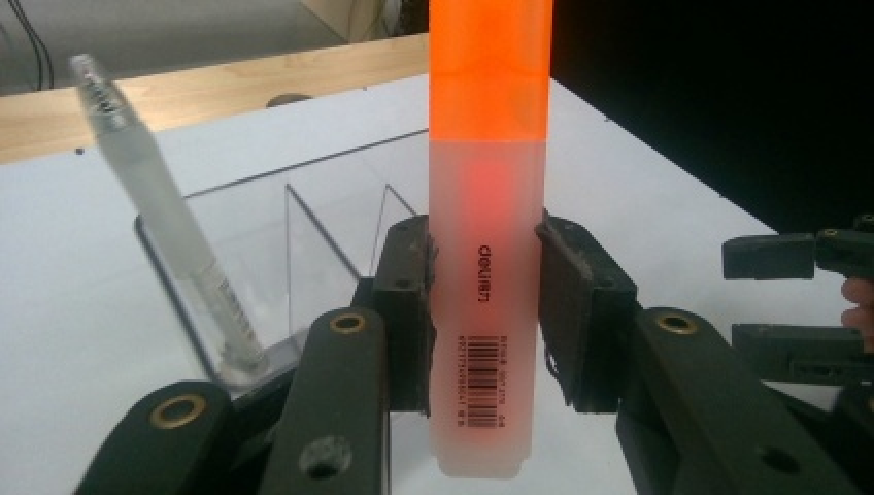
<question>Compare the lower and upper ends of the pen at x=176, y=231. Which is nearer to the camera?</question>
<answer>Upper</answer>
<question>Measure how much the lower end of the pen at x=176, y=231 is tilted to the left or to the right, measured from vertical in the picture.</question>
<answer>Right by 30 degrees</answer>
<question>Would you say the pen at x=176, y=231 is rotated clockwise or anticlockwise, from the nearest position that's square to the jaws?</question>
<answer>Anticlockwise</answer>
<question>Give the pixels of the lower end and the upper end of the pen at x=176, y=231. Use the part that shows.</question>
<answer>x=259, y=375 and x=75, y=56</answer>
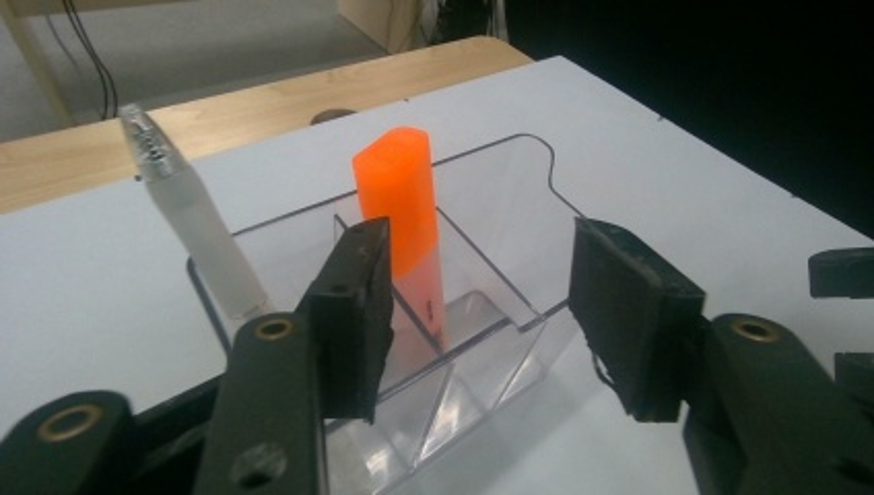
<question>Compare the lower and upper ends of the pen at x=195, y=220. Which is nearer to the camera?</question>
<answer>Upper</answer>
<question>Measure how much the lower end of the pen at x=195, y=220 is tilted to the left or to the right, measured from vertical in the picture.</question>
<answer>Right by 31 degrees</answer>
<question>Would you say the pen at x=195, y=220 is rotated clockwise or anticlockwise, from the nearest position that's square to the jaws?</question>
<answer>Anticlockwise</answer>
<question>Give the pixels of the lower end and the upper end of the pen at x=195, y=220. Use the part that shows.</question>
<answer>x=255, y=319 and x=126, y=106</answer>
